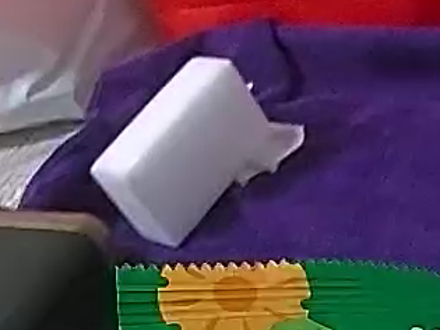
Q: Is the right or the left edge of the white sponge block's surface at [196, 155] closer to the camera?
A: The left edge.
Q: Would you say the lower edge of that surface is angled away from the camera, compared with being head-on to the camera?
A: Yes.
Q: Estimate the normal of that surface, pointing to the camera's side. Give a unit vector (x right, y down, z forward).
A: [0.61, 0.13, -0.78]
